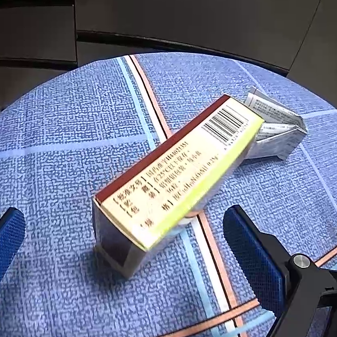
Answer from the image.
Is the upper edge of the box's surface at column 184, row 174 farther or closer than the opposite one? farther
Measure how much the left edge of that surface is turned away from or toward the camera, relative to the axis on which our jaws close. 3 degrees toward the camera
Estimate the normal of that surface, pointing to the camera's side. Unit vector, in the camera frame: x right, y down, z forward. x=0.19, y=-0.56, z=-0.81
